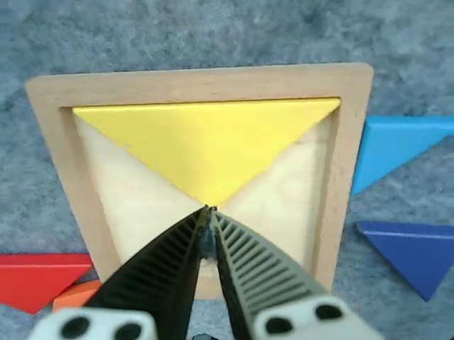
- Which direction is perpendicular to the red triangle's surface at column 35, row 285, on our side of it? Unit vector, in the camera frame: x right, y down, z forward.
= [-0.01, 0.56, -0.83]
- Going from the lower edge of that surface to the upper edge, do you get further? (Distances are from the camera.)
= no
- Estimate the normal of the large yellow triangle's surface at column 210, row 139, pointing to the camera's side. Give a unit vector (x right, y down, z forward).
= [-0.05, 0.53, -0.85]
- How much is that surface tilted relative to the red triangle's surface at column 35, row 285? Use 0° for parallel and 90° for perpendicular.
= 3 degrees
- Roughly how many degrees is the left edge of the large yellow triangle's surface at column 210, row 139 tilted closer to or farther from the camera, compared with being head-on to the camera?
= farther by 6 degrees
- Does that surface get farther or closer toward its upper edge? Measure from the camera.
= closer
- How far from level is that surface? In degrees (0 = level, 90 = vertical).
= 0 degrees
